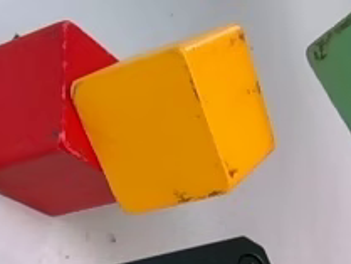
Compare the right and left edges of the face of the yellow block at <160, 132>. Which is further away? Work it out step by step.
Normal (right, down, forward): [-0.43, 0.29, -0.86]
Result: the left edge

